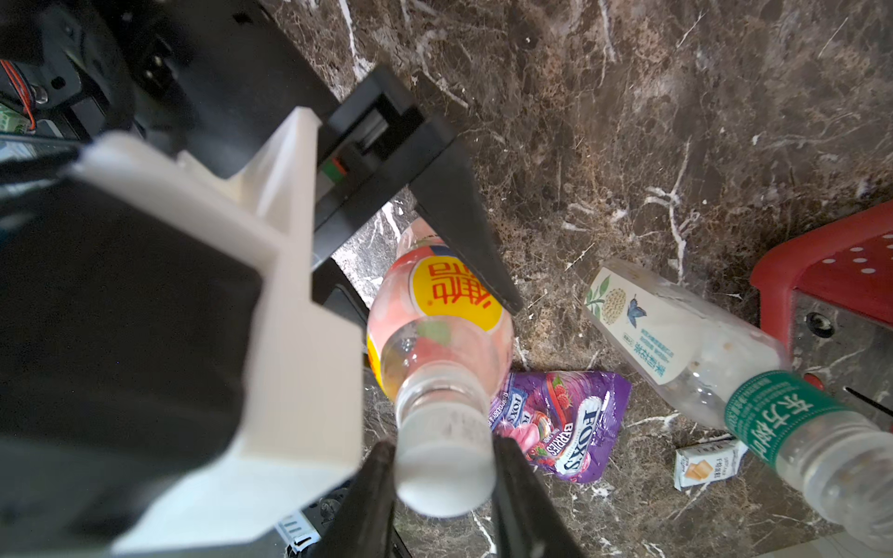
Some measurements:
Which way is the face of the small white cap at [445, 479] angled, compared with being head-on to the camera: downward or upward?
Down
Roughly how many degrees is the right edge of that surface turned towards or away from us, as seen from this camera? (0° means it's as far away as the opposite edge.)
Away by 5 degrees
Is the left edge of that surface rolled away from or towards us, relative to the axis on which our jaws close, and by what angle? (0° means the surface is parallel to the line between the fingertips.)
Towards by 4 degrees
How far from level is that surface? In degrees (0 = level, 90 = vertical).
2 degrees
